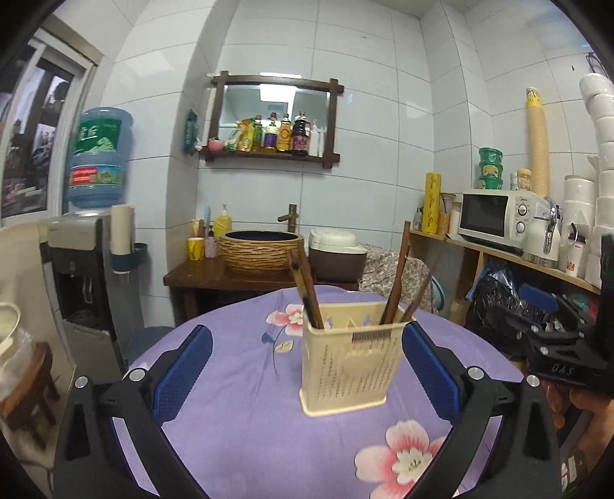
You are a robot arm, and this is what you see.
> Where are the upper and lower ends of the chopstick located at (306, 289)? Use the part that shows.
(294, 248) and (319, 330)
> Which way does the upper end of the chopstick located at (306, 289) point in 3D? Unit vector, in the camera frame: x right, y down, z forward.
(-0.27, -0.94, -0.18)
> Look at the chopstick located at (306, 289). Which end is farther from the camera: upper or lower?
lower
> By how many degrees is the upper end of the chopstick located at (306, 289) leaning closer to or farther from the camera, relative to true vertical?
0°
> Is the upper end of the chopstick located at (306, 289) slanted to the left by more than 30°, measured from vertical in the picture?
no
